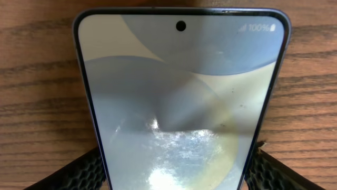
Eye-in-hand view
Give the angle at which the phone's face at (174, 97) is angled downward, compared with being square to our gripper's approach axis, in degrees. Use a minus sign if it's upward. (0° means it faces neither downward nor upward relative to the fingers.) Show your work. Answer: Normal (right, down, forward): (-0.01, 0.47, -0.88)
Fingers: (0.01, -0.44, 0.90)
Result: 2
